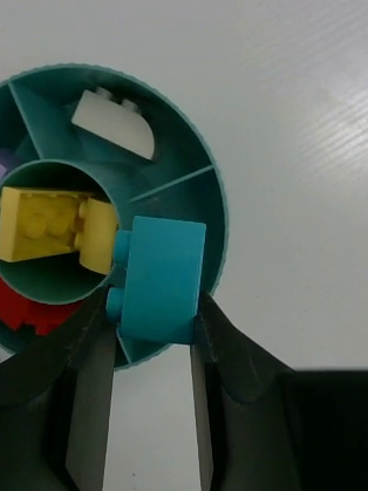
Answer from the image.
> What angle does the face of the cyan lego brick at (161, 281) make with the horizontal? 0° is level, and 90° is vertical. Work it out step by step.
Normal (right, down, forward): (-0.01, -0.08, -1.00)
Up: (-0.12, 0.14, -0.98)
Result: 14°.
